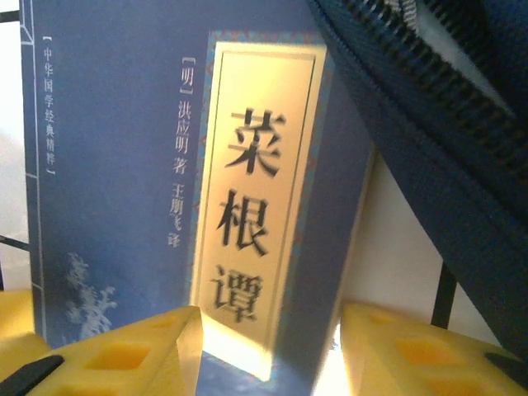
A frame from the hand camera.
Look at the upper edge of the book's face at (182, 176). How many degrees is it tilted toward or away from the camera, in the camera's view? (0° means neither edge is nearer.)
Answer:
8° toward
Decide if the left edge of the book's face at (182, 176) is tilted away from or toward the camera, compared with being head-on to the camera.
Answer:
away
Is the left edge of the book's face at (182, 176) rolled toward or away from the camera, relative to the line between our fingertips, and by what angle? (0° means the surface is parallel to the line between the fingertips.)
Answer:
25° away
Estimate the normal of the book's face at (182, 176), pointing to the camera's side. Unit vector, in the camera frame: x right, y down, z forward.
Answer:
x=-0.43, y=0.16, z=-0.89
